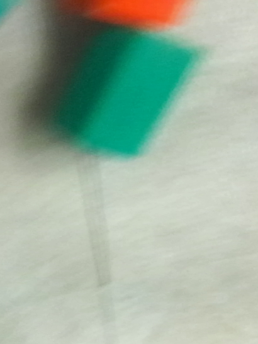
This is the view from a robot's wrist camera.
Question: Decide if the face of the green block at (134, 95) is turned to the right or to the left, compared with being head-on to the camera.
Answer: Right.

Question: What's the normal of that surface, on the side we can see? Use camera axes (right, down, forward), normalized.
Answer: [0.24, 0.28, -0.93]

